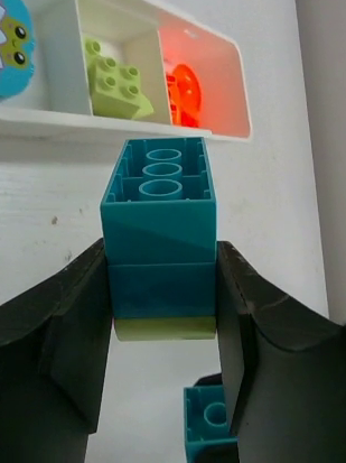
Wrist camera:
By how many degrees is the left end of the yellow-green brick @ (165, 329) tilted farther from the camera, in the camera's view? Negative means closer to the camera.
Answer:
3
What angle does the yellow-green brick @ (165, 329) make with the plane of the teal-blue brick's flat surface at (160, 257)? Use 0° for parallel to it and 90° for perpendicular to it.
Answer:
0 deg
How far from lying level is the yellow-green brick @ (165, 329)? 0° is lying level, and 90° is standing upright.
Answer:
56 deg
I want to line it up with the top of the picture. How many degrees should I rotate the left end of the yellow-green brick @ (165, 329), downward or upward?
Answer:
turn it 2 deg upward
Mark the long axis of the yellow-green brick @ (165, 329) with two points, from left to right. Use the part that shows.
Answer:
(114, 330) and (215, 328)
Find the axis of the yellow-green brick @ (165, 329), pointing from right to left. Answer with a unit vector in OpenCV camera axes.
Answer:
(-1.00, 0.03, 0.03)
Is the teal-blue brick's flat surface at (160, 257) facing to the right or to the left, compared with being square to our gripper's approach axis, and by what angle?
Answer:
1 deg to the right
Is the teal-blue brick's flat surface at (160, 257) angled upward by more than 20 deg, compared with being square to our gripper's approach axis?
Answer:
yep
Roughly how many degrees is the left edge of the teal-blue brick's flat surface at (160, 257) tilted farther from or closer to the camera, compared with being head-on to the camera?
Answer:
3 deg farther from the camera
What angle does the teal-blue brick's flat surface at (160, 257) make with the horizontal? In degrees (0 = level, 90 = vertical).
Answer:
62 deg
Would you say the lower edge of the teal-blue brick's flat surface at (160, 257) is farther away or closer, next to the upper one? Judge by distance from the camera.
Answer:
farther away
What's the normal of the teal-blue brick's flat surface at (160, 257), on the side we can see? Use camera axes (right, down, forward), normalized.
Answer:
(-0.02, 0.45, -0.89)
